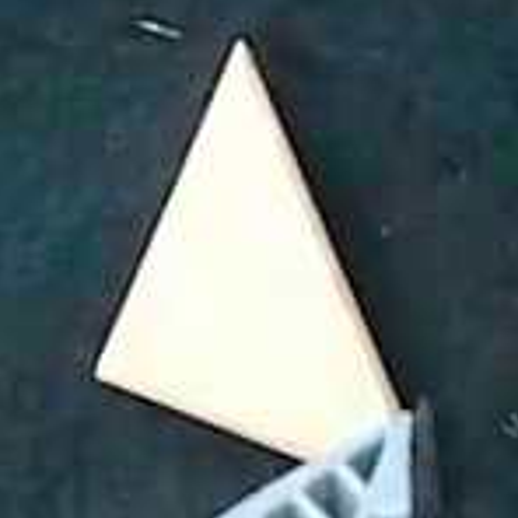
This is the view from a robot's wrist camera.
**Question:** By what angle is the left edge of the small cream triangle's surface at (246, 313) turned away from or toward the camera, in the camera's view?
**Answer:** away by 9 deg

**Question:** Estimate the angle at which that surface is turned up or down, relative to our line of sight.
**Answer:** up by 8 deg

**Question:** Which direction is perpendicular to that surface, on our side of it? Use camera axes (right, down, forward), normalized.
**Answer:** x=-0.15, y=-0.18, z=-0.97

